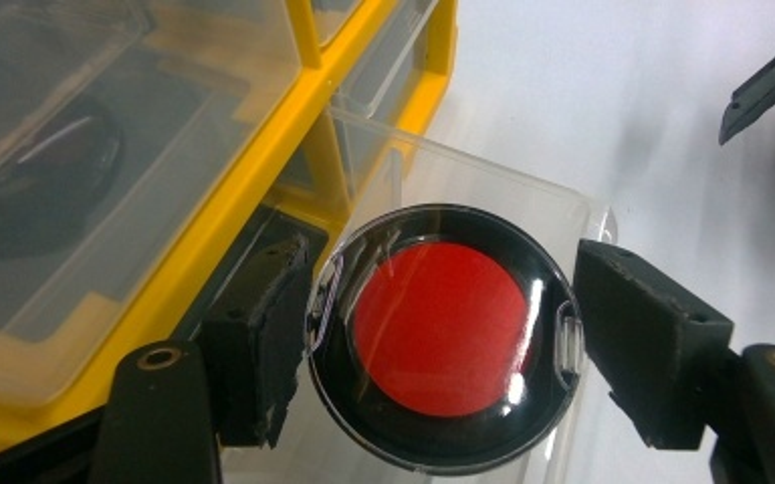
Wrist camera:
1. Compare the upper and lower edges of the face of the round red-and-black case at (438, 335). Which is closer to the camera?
Lower
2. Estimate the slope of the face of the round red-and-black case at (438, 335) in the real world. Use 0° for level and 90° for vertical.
3 degrees
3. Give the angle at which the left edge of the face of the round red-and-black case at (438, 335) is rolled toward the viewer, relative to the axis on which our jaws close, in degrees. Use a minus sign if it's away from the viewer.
0
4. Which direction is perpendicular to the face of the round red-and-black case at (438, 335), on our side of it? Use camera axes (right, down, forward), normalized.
x=-0.03, y=-0.43, z=-0.90
